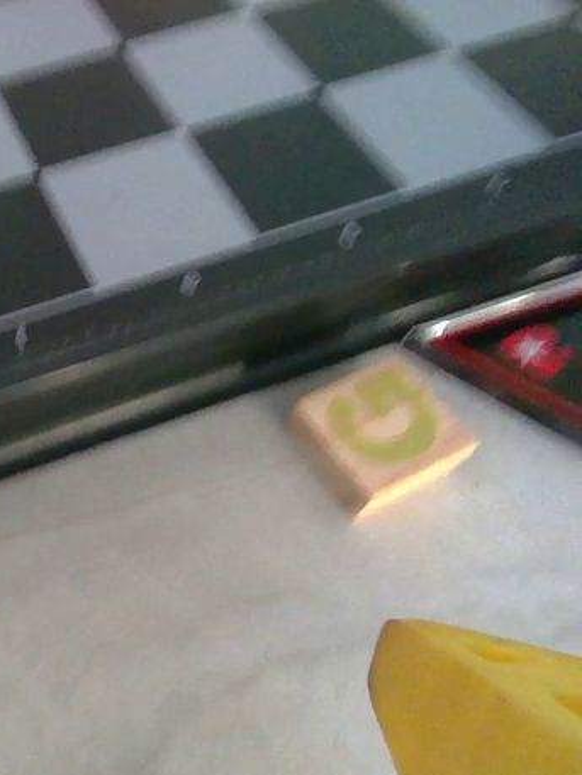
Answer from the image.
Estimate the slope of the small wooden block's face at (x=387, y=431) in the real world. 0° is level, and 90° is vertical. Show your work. Normal (right, down, forward): [0.25, -0.51, -0.82]
Up: [0.25, -0.51, -0.83]
Result: 0°.
